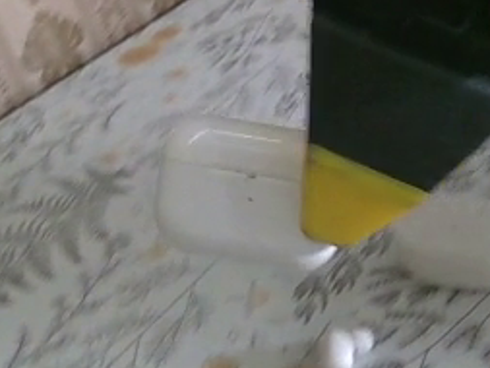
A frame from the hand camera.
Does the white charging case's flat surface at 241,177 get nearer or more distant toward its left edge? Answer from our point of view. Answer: more distant
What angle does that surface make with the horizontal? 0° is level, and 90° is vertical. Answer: 81°
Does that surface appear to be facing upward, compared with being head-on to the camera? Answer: no
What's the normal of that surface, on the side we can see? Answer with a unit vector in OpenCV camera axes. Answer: x=-0.18, y=0.47, z=-0.87
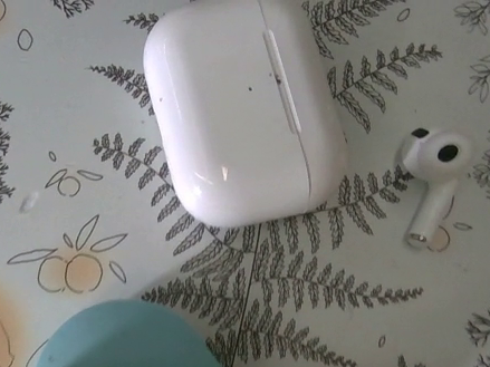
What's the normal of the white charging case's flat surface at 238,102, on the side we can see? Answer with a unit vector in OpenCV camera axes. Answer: x=0.02, y=-0.21, z=-0.98
